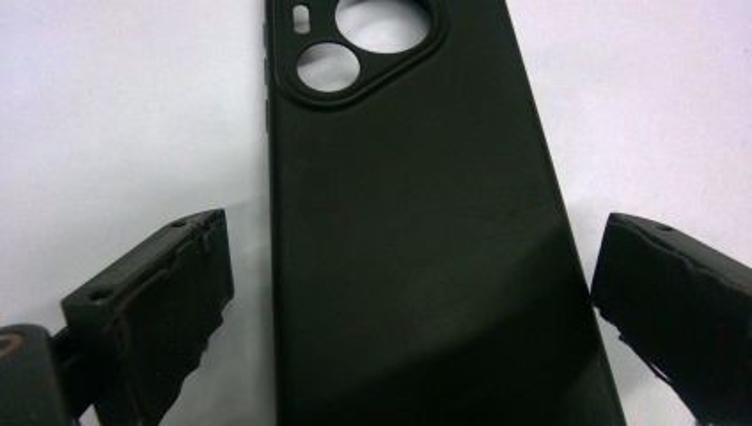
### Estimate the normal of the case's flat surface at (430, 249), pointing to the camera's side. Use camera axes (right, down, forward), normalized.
(0.03, -0.26, -0.96)

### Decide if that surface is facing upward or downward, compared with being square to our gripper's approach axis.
up

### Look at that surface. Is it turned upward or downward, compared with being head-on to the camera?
up

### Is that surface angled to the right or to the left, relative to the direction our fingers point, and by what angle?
2 degrees right

